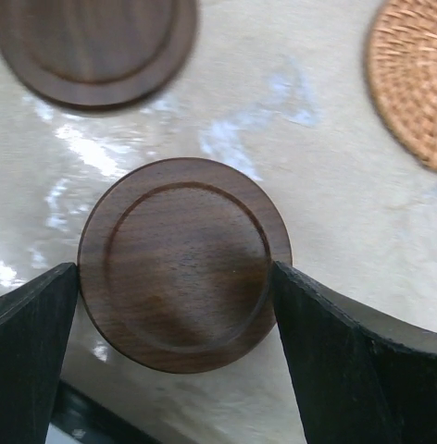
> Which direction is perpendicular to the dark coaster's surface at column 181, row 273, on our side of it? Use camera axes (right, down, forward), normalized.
x=0.18, y=-0.08, z=-0.98
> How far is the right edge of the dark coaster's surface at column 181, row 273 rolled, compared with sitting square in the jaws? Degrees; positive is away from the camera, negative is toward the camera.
4
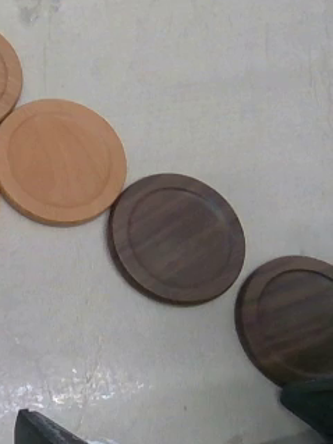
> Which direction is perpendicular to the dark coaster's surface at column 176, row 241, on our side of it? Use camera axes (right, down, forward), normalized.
x=0.47, y=-0.40, z=-0.79
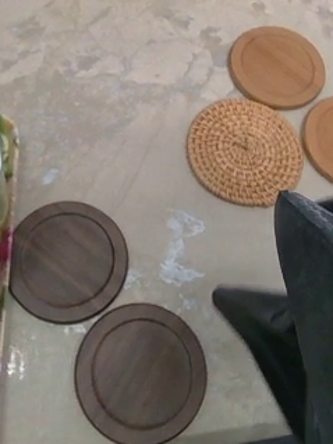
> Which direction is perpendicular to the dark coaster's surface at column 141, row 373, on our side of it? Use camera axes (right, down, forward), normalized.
x=0.12, y=-0.31, z=-0.94
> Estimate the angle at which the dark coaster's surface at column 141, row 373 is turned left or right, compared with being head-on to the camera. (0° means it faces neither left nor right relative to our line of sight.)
5° right
